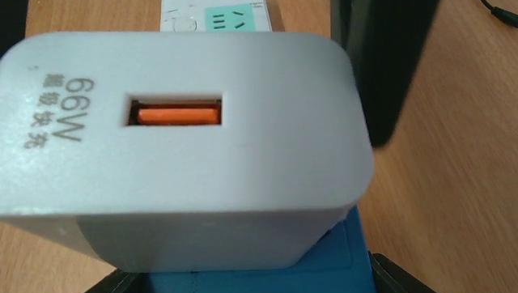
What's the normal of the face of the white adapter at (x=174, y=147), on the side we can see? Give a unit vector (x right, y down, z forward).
[0.07, -0.40, -0.92]
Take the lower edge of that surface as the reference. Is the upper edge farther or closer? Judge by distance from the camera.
Farther.
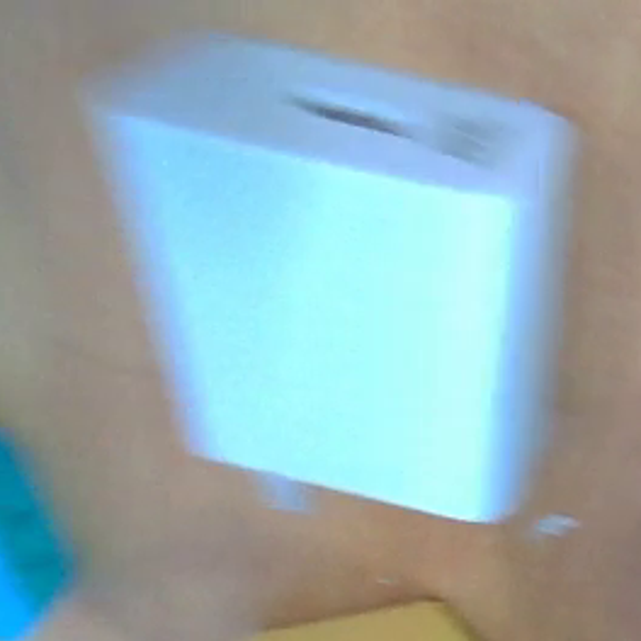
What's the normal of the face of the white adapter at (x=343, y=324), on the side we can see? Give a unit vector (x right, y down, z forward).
[-0.44, 0.50, -0.75]
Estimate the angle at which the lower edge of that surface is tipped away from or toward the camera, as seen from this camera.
Away by 34°.
